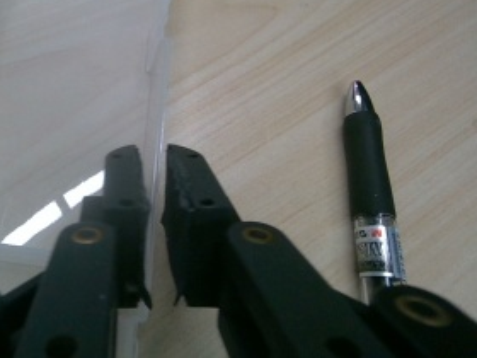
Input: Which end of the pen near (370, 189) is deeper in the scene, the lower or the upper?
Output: The upper end
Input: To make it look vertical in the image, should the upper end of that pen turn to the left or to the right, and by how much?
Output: Turn it to the right by 8°
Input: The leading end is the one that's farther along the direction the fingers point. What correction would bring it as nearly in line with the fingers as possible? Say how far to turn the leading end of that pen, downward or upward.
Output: Turn it downward by 47°
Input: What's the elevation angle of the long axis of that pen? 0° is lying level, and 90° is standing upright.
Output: 1°
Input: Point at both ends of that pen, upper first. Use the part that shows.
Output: (354, 82) and (387, 304)
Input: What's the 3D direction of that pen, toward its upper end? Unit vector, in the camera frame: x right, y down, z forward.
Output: [0.02, -0.92, 0.39]
